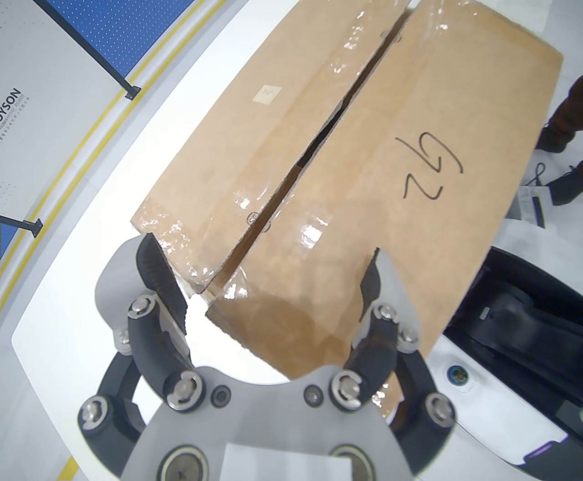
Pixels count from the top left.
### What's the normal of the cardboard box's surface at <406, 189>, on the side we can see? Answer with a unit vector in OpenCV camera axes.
x=-0.07, y=-0.17, z=-0.98

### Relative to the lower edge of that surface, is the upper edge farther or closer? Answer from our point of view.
farther

